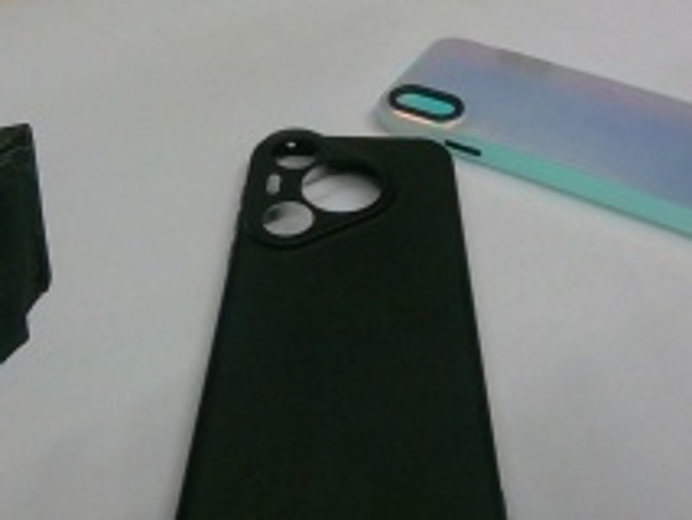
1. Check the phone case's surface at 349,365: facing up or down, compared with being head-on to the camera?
up
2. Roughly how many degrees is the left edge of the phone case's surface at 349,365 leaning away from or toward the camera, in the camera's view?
1° toward
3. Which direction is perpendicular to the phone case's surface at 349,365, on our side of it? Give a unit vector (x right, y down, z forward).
x=0.01, y=-0.68, z=-0.74
